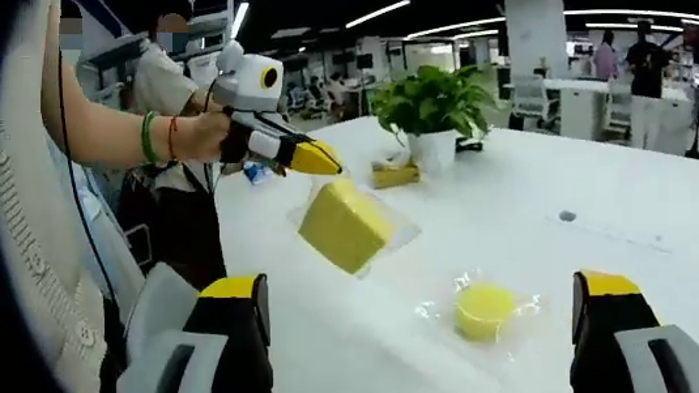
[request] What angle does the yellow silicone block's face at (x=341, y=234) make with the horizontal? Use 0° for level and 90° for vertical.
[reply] 71°
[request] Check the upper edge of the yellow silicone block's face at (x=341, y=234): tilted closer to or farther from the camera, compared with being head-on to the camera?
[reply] closer
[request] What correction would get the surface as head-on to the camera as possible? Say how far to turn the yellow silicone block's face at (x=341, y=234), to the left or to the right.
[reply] turn it 26° right
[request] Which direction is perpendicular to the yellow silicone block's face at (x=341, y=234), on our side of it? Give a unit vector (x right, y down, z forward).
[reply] x=-0.39, y=0.14, z=-0.91
